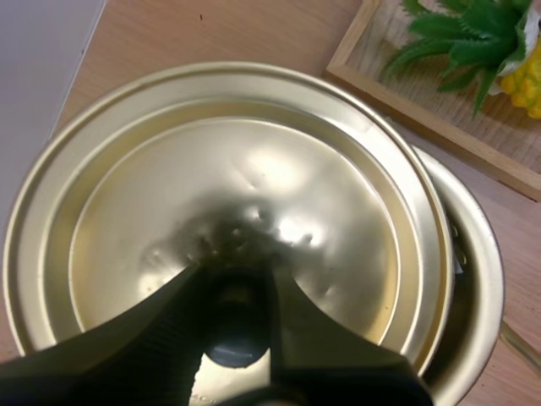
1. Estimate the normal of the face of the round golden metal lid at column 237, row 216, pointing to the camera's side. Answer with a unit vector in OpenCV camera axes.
(0.00, 0.10, -0.99)
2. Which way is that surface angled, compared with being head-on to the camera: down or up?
down
